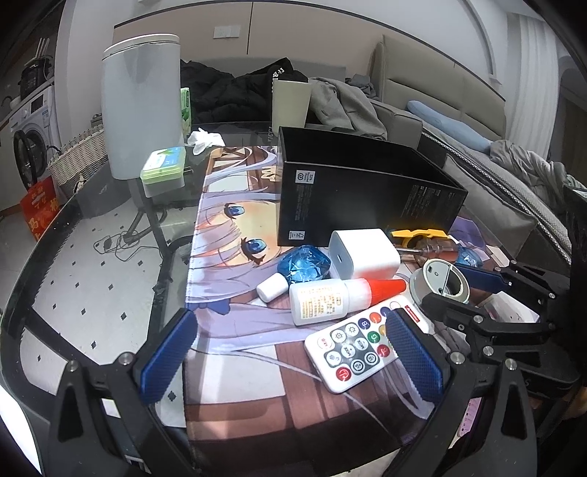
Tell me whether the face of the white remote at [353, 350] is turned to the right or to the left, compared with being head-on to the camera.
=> Right.
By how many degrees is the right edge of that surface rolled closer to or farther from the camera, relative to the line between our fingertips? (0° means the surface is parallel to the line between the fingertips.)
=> 5 degrees farther.
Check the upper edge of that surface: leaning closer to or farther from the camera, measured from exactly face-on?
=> Farther.
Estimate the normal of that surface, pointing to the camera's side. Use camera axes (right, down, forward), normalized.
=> (0.11, -0.75, -0.65)
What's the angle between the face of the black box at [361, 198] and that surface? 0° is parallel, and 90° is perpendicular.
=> 89 degrees.
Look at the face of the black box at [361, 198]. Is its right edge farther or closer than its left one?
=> Farther.
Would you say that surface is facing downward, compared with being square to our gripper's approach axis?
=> Yes.
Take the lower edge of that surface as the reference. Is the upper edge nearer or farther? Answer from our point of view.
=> Nearer.
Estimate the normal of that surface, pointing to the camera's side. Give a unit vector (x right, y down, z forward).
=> (0.09, 0.64, -0.76)
